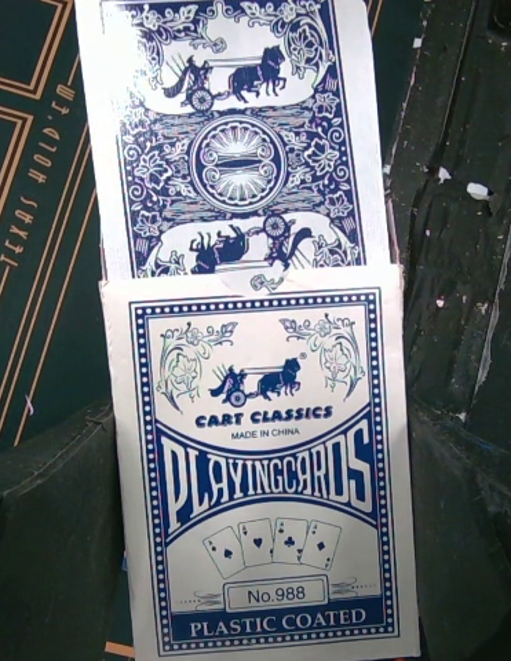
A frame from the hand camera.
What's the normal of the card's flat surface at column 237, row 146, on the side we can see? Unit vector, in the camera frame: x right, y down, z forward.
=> (0.06, -0.04, -1.00)
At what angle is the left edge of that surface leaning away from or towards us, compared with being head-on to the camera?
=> Towards by 2°.
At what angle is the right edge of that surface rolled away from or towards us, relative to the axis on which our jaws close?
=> Away by 5°.
